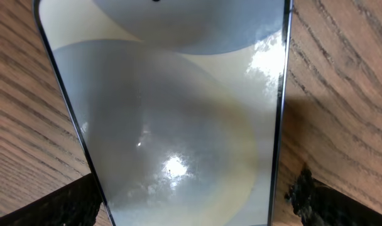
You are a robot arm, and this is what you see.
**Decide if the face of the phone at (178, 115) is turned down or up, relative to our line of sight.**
Down.

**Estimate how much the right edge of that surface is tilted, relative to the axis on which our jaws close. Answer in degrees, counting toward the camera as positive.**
1

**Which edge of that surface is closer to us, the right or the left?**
Right.

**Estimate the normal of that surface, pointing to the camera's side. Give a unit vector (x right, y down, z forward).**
x=-0.07, y=0.37, z=-0.93

